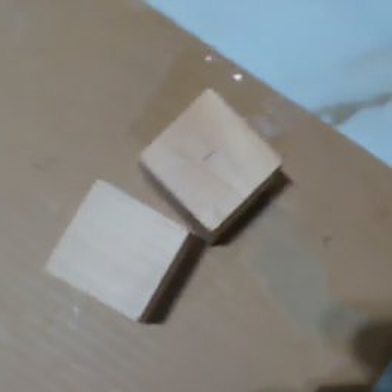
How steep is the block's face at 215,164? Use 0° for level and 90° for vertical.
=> 1°
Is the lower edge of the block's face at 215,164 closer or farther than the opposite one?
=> Closer
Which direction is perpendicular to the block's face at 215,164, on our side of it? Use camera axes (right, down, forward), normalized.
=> (0.01, -0.20, -0.98)
